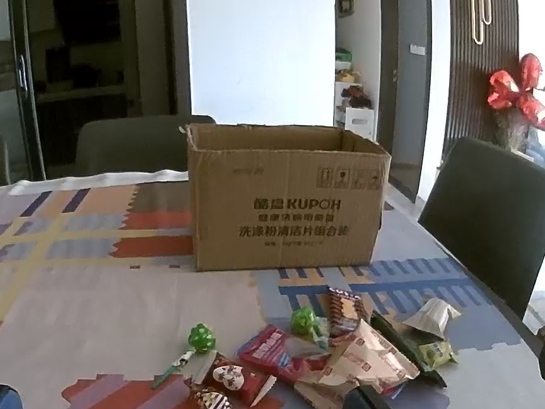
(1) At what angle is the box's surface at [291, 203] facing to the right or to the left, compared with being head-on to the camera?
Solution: 15° to the right.
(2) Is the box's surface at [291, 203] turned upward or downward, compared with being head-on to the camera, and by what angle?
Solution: 24° downward.
